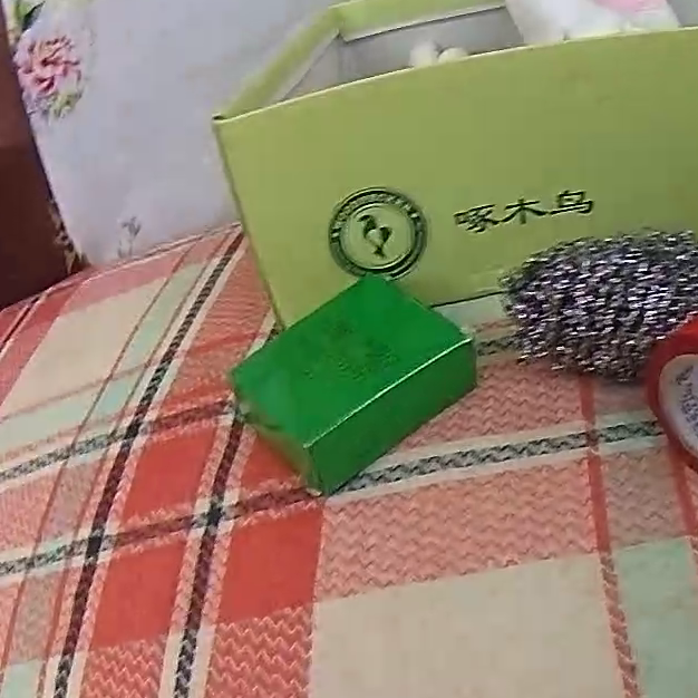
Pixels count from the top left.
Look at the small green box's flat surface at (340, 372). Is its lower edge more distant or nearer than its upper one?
Nearer
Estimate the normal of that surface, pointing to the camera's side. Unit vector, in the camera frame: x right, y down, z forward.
(-0.30, -0.78, -0.55)
